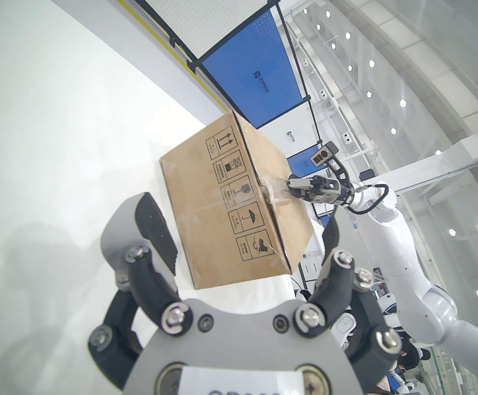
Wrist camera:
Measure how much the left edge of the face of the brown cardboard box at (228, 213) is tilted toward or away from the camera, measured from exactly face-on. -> Away from the camera by 28°
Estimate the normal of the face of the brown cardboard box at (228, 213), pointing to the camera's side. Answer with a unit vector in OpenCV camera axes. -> (-0.42, 0.03, -0.91)
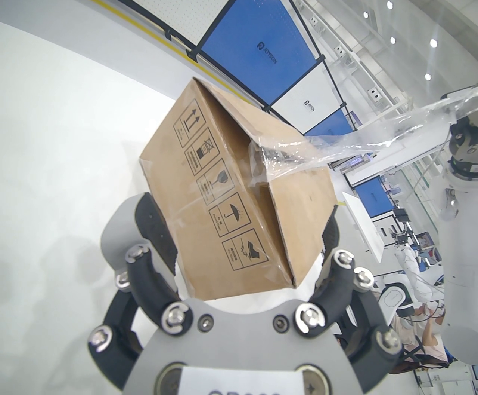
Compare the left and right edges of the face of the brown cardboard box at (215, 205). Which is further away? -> The left edge
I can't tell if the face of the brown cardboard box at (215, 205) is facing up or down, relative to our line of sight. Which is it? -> Down
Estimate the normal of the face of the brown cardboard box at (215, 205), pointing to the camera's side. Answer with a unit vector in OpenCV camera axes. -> (-0.58, 0.13, -0.80)
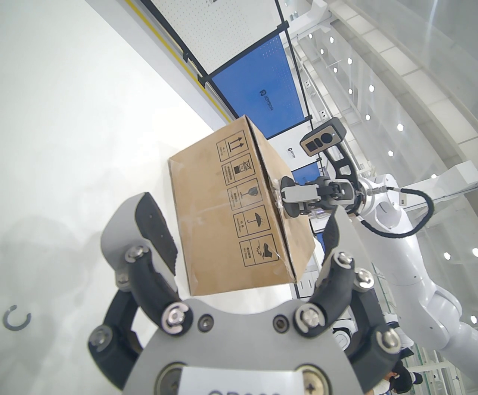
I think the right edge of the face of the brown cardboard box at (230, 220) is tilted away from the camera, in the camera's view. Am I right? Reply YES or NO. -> NO
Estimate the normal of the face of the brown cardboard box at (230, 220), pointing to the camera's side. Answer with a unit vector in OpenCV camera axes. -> (-0.39, -0.14, -0.91)
